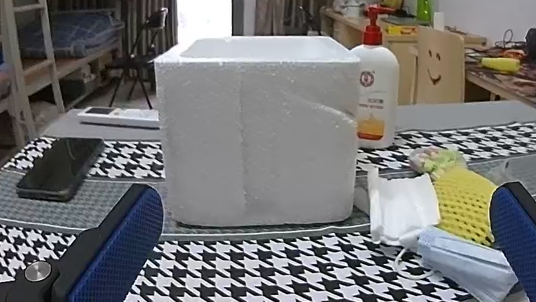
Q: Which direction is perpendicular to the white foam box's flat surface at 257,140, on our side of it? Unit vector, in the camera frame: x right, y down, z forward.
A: (0.03, 0.40, -0.92)
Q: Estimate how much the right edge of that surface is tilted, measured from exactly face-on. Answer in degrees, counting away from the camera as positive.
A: 0
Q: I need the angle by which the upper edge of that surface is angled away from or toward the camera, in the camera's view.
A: Toward the camera by 22°.
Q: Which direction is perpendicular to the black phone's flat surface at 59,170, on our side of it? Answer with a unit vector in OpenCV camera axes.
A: (-0.02, -0.91, -0.41)
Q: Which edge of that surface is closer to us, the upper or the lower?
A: The lower edge.
